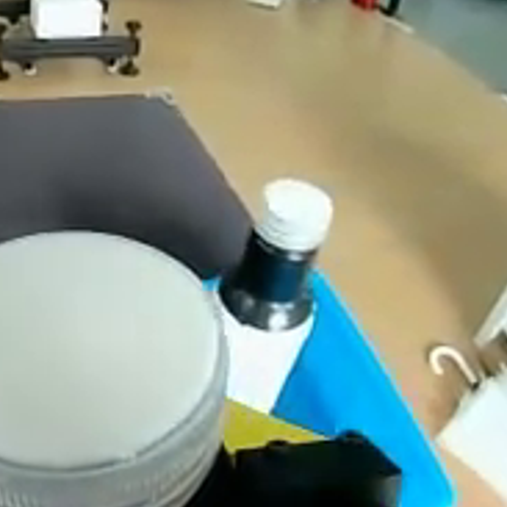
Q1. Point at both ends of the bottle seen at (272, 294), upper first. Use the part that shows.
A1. (293, 179) and (247, 408)

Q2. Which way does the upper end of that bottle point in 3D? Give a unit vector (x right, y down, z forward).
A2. (0.13, -0.86, -0.49)

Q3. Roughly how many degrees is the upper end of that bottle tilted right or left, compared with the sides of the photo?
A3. 11 deg right

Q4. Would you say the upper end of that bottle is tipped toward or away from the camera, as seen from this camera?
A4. toward

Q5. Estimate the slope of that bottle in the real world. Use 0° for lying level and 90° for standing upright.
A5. 78 deg

